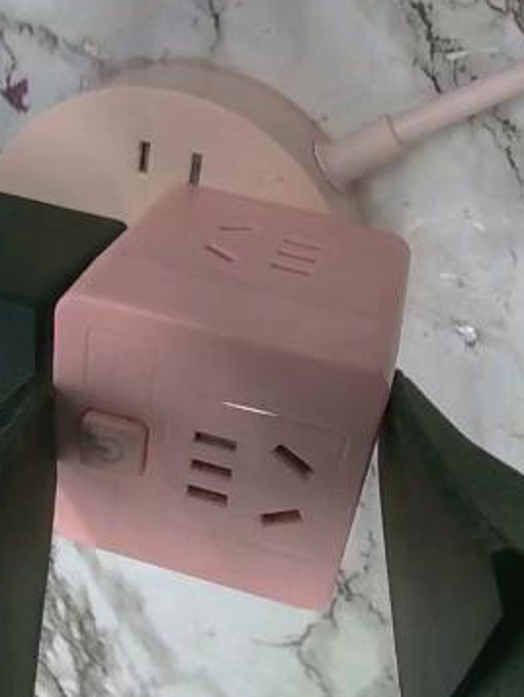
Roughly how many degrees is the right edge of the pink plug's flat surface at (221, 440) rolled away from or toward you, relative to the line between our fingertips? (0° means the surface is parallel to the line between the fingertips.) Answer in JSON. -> {"direction": "toward", "degrees": 12}
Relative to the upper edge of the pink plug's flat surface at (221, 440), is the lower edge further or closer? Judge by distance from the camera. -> further
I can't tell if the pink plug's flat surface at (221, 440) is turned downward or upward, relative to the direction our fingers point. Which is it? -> up
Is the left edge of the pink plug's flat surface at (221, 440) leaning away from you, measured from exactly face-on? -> yes
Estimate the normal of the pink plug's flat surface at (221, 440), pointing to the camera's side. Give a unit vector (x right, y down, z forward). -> x=-0.20, y=0.44, z=-0.88
